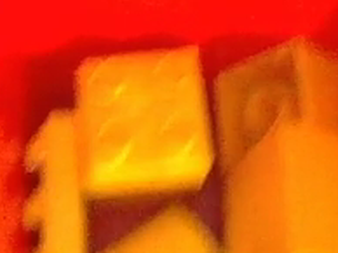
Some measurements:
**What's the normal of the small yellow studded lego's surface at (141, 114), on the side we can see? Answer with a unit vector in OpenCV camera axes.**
[-0.04, -0.25, -0.97]

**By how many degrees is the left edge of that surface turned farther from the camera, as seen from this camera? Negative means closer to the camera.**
4

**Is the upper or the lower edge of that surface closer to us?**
Lower.

